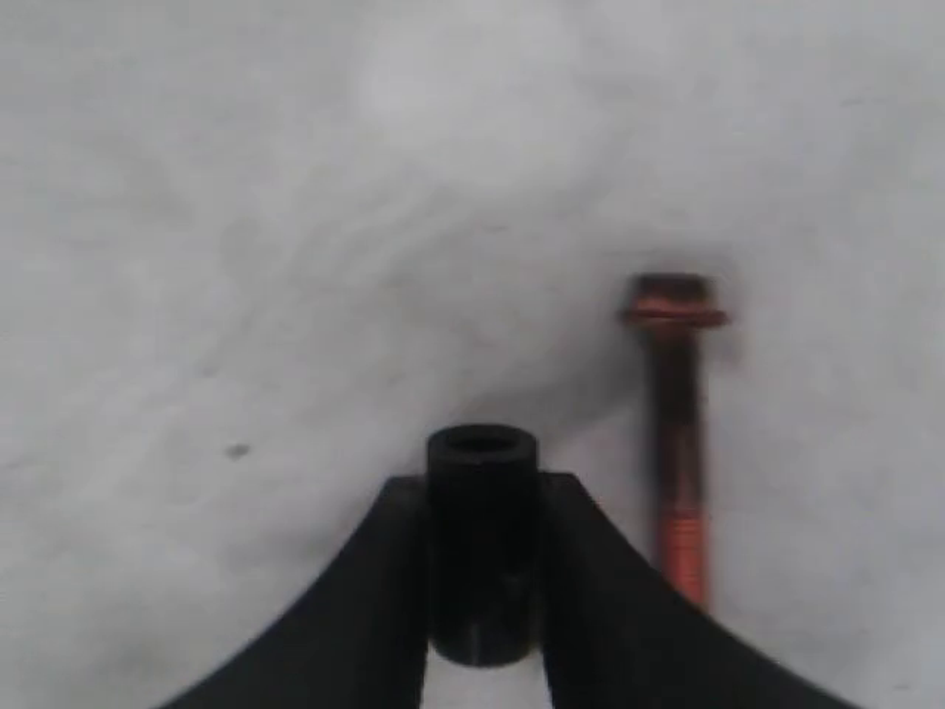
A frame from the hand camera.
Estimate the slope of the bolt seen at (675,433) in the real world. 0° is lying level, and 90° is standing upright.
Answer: 2 degrees.
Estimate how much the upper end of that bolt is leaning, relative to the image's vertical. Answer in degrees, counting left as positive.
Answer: 2
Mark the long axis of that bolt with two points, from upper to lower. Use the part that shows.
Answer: (669,272) and (682,606)
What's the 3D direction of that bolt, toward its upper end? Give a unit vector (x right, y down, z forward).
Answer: [-0.04, -1.00, -0.07]
